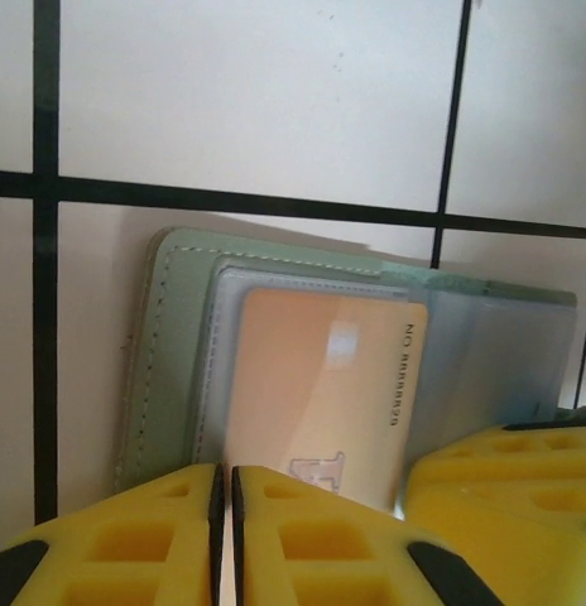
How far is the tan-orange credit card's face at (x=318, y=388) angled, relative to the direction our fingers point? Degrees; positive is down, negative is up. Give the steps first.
Normal (right, down, forward): x=0.60, y=0.18, z=-0.78
Fingers: x=-0.12, y=-0.44, z=0.89
Result: -14
